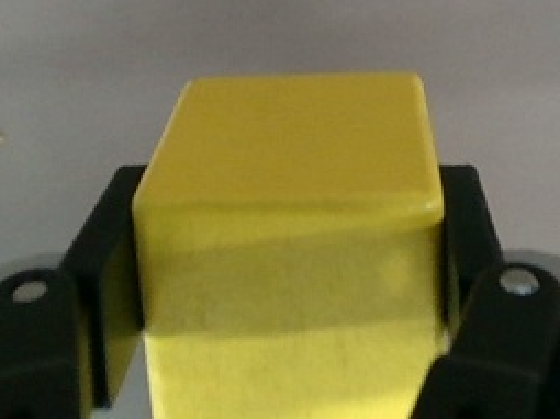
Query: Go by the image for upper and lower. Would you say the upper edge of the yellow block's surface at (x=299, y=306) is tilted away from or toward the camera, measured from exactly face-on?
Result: toward
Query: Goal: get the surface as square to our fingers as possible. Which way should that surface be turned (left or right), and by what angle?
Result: turn it right by 2°
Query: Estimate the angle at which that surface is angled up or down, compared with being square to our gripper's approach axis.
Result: down by 4°
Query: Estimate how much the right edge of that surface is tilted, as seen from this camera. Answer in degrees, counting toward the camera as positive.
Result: 5
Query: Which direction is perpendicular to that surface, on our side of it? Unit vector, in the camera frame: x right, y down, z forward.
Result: [-0.10, 0.51, -0.85]
